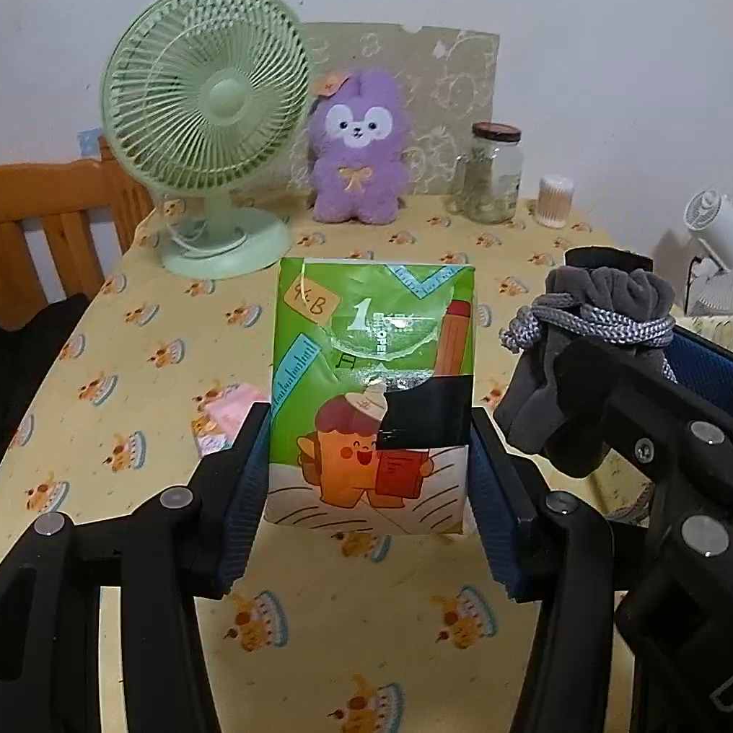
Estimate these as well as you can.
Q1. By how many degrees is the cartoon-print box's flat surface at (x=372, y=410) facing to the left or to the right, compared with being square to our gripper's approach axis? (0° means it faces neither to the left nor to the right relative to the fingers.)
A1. left by 1 degree

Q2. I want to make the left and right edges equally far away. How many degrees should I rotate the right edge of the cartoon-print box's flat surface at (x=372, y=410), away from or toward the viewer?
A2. turn it toward the viewer by 1 degree

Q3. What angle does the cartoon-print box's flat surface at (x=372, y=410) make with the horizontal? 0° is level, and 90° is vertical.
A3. 45 degrees

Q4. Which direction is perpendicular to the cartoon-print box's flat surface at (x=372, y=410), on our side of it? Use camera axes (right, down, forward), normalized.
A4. x=0.01, y=-0.04, z=-1.00

